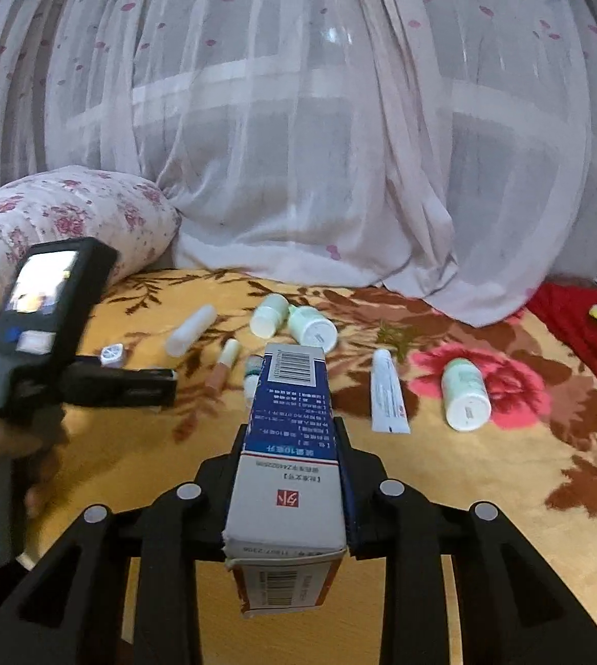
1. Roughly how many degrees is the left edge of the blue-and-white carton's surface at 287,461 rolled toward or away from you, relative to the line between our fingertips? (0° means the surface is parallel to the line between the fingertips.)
toward by 6°
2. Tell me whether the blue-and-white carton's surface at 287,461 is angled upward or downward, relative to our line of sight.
up
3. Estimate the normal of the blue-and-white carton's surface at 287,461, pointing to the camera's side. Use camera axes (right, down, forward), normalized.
(0.12, -0.90, -0.42)
